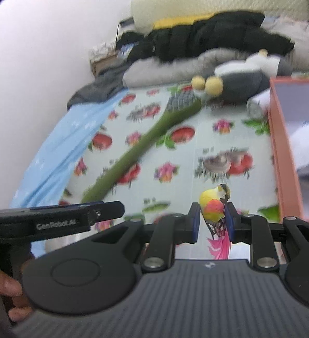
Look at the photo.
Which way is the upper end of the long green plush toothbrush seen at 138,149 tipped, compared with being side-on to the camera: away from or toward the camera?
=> Away from the camera
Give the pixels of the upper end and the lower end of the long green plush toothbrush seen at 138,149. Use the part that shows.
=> 196,95 and 86,207
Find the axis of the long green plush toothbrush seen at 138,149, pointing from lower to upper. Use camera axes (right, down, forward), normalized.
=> x=0.63, y=-0.71, z=0.32
